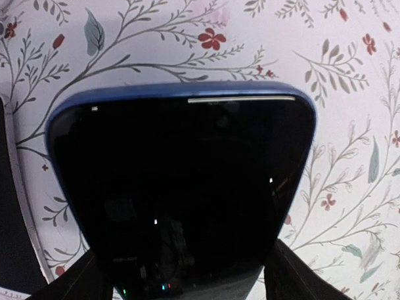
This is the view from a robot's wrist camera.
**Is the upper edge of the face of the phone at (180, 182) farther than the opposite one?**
No

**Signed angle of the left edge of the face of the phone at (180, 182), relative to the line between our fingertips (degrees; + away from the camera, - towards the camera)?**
-6

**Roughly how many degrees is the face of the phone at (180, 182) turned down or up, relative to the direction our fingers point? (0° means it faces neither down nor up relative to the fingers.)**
Down by 2°

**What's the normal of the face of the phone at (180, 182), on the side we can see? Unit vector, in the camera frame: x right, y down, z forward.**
x=0.15, y=0.50, z=-0.85

